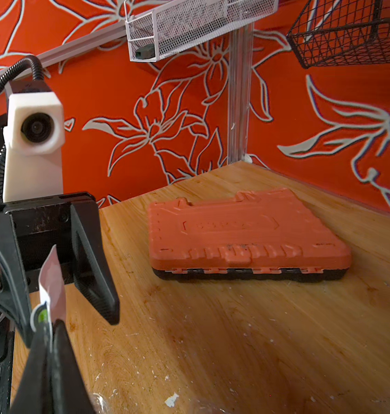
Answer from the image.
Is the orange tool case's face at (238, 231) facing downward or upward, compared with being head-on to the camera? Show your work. Normal (right, down, forward): (-0.03, -0.83, -0.55)
Result: Up
